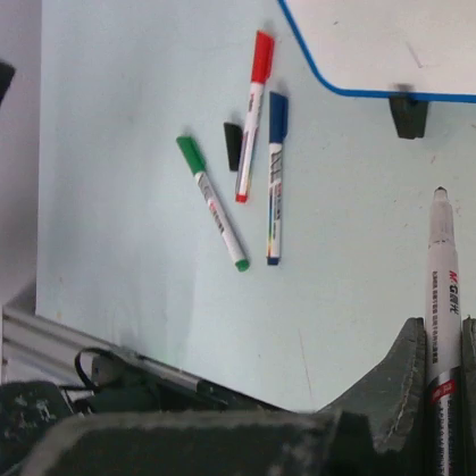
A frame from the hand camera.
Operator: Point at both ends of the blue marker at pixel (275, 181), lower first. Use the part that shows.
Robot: (273, 265) and (278, 93)
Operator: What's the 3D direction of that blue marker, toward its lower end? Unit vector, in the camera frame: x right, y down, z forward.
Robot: [-0.03, 1.00, 0.04]
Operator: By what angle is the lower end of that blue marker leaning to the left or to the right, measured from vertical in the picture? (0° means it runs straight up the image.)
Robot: 2 deg to the left
